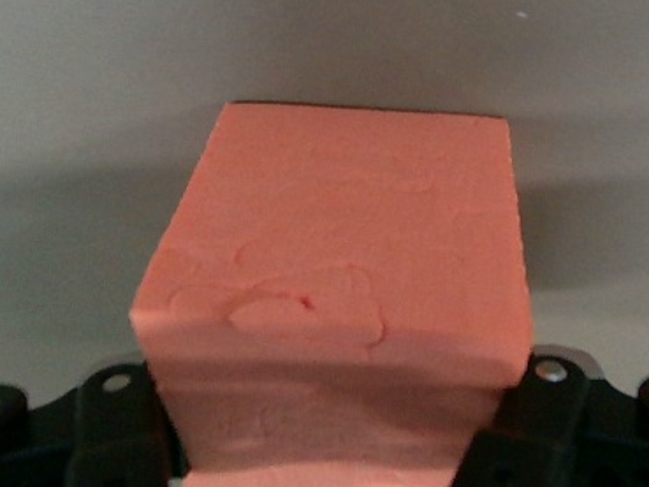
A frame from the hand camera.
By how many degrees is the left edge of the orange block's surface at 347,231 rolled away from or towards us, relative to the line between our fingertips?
2 degrees towards us
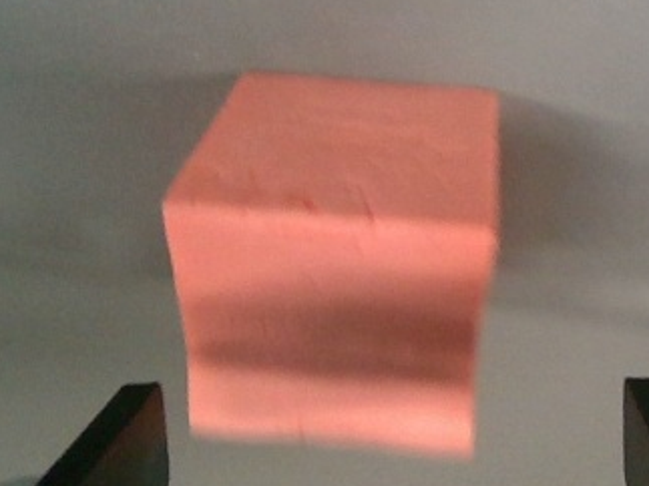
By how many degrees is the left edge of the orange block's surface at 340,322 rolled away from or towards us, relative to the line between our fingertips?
4 degrees away from us
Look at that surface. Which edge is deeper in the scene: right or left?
the left edge
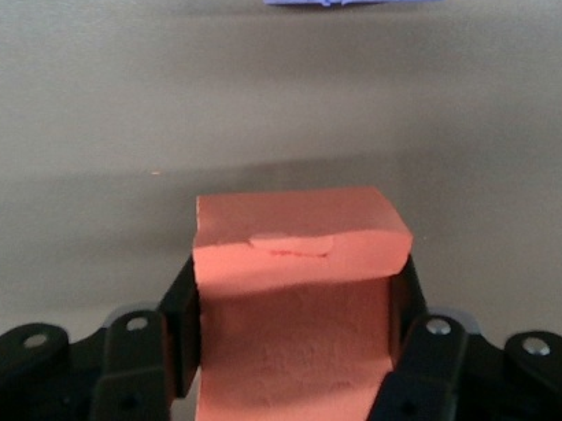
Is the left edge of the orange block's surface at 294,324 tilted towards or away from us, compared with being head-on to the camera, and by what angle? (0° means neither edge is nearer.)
5 degrees towards us
